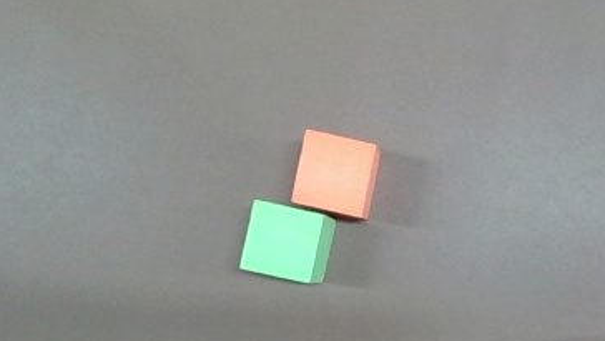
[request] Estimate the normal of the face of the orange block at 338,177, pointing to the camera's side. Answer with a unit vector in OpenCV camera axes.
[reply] (-0.23, -0.07, -0.97)
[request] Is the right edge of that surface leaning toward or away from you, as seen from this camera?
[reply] Toward.
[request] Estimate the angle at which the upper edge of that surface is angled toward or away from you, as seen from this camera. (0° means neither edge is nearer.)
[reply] Away by 4 degrees.
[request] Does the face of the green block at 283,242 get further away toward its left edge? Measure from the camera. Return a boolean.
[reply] True
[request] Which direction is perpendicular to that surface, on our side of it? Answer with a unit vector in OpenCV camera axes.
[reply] (-0.22, -0.04, -0.97)
